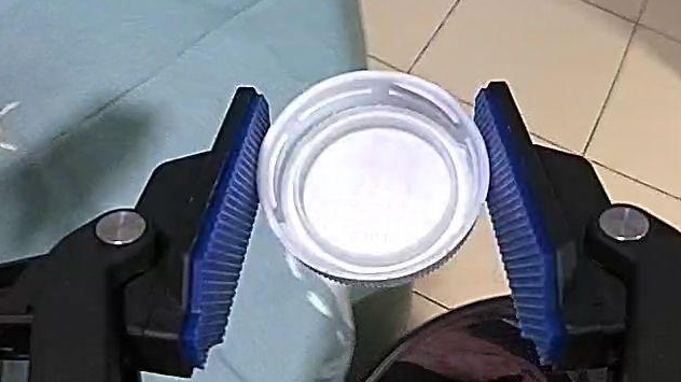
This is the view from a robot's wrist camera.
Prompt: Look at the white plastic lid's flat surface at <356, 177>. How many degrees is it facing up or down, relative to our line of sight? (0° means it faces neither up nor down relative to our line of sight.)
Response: 8° up.

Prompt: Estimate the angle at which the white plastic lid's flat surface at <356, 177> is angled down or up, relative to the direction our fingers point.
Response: 44° up.

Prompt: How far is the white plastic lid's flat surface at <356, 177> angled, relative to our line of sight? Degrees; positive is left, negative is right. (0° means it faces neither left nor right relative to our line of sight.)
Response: 5

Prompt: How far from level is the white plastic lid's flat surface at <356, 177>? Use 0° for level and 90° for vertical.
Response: 19°.

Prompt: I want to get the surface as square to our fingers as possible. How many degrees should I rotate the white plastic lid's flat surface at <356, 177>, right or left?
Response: Turn it 6° right.

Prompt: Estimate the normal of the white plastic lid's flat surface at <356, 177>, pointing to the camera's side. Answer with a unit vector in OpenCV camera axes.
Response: [-0.12, -0.12, -0.99]

